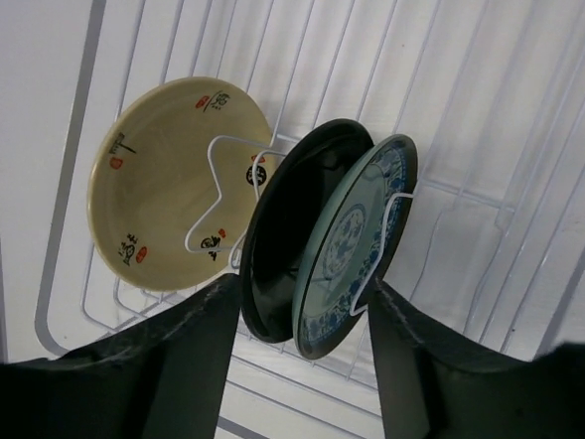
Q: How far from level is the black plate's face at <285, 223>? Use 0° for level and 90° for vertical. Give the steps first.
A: Normal (right, down, forward): (0.66, 0.30, -0.69)
Up: (-0.29, 0.06, -0.96)
Result: 61°
